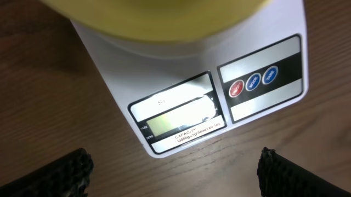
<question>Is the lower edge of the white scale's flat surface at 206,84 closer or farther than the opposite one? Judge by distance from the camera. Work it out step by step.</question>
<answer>Normal (right, down, forward): [0.14, 0.37, -0.92]
Result: farther</answer>
